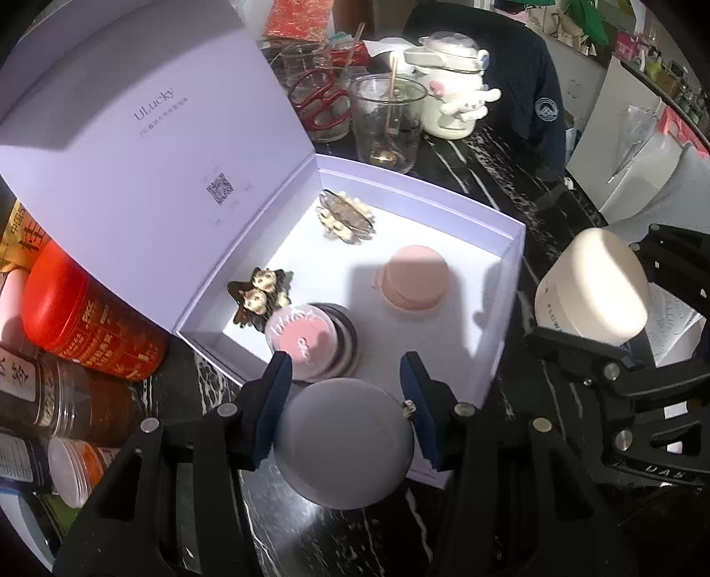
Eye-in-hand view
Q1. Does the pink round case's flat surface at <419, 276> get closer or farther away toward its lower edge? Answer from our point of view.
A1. Closer.

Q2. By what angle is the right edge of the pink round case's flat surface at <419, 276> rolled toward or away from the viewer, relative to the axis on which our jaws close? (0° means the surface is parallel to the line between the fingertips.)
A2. Toward by 5°.

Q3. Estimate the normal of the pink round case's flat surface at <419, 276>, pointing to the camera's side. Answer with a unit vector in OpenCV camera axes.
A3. [-0.05, -0.41, -0.91]

